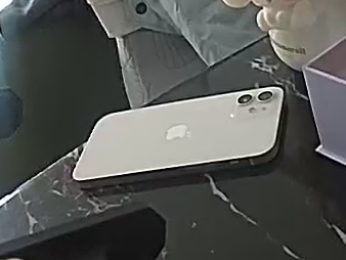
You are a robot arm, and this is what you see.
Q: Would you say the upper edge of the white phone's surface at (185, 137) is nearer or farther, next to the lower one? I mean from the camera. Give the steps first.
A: Normal (right, down, forward): [-0.35, -0.76, -0.55]
Result: Farther
